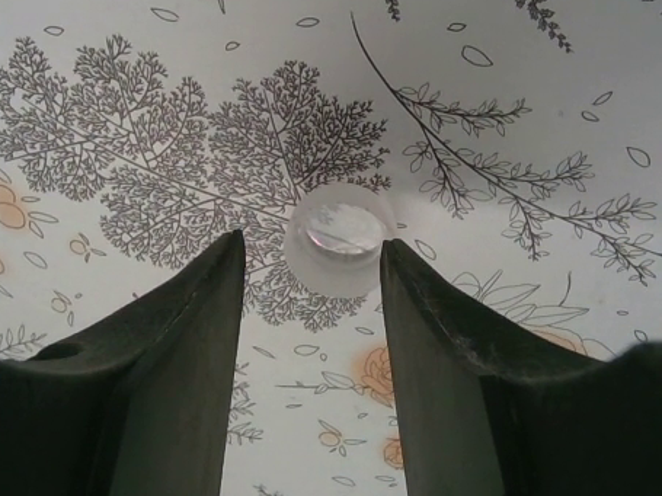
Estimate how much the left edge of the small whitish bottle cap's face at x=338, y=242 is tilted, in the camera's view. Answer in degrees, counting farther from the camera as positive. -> 7
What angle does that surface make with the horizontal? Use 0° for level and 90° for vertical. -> 0°
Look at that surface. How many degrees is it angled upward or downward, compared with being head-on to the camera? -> 33° down
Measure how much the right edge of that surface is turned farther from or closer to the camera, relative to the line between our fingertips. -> 7° closer
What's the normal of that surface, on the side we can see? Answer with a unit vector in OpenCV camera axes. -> [-0.11, 0.54, -0.83]
